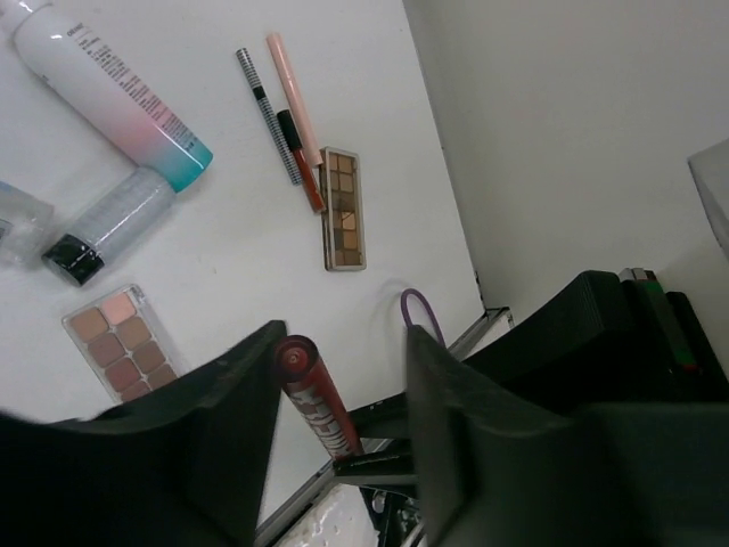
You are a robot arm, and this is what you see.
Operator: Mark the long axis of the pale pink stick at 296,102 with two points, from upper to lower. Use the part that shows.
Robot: 272,33 and 318,165
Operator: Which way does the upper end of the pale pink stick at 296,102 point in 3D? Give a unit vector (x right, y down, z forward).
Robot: [-0.32, -0.92, -0.22]
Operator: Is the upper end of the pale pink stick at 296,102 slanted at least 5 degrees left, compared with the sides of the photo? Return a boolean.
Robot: True
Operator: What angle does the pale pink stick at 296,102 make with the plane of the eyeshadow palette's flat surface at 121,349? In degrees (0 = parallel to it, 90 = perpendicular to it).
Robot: 1 degree
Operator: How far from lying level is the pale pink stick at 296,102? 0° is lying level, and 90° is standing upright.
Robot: 1 degree
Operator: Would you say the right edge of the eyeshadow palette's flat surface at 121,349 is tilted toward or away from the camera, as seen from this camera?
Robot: Away from the camera
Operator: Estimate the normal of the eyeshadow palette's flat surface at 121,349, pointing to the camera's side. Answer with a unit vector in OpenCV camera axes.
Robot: [0.74, -0.08, -0.67]
